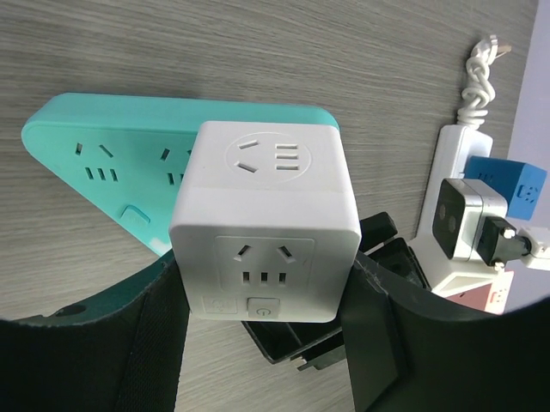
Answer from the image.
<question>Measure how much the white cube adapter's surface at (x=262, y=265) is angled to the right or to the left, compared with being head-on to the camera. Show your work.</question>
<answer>Normal (right, down, forward): (0.00, 0.66, -0.75)
Result: 2 degrees left</answer>
